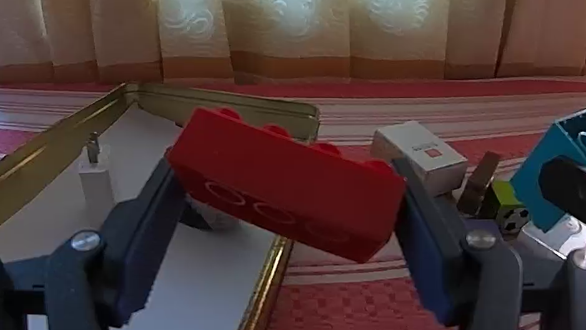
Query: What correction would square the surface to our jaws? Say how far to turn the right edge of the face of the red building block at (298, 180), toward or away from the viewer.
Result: 0°.
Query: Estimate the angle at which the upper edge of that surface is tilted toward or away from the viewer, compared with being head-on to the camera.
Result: 19° away.
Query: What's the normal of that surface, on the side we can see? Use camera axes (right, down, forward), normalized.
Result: x=0.04, y=-0.36, z=-0.93
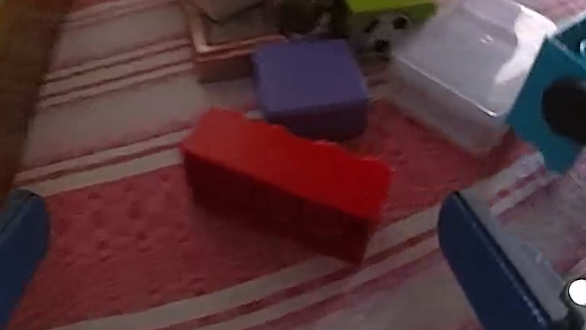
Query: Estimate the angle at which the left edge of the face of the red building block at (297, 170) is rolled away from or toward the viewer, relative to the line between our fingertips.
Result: 4° away.
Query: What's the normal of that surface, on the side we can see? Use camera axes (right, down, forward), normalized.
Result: x=0.03, y=-0.57, z=-0.82
